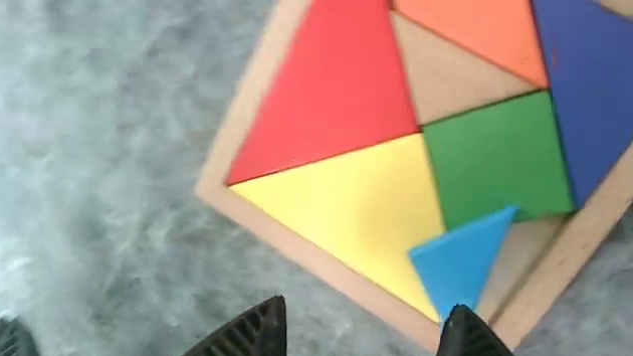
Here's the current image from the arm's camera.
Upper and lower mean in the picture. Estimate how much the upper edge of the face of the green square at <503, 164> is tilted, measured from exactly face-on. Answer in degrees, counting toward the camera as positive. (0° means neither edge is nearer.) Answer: 1
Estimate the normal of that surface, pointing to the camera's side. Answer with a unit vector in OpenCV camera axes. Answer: [-0.31, 0.04, -0.95]
